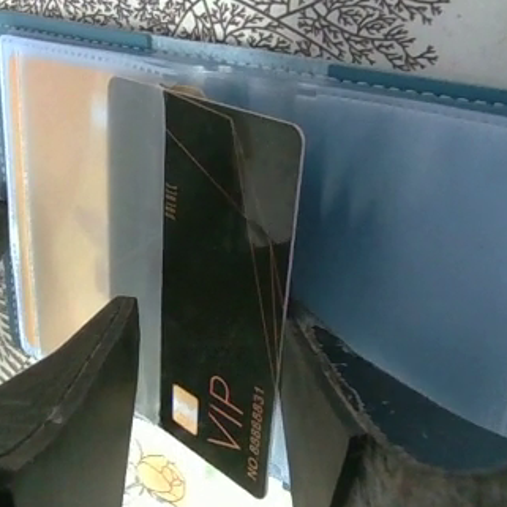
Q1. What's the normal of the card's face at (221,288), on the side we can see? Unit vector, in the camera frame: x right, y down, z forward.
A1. (-0.61, 0.27, -0.74)

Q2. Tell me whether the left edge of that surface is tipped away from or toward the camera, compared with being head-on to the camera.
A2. Away.

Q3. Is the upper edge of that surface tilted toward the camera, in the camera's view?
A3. Yes.

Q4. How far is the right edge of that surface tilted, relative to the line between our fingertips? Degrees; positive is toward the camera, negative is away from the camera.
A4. 41

